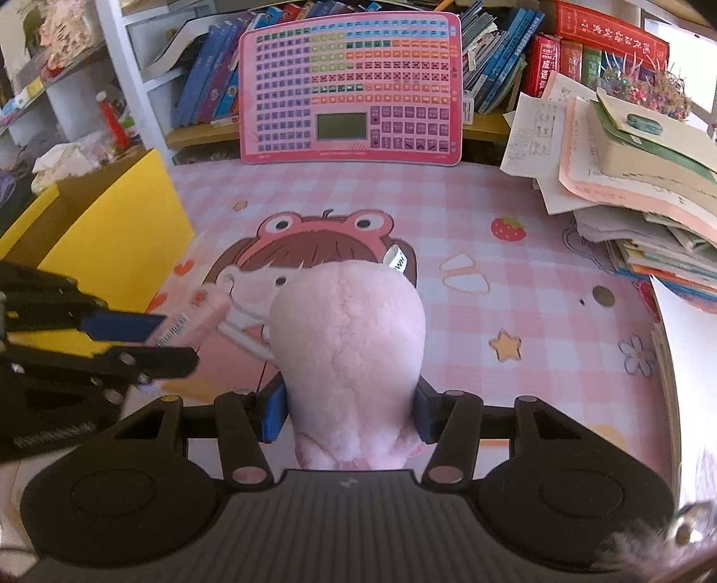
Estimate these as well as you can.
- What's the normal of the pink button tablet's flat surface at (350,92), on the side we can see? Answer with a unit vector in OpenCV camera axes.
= [-0.23, 0.41, -0.88]
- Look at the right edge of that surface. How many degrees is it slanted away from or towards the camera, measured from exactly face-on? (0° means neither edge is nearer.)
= towards by 15°
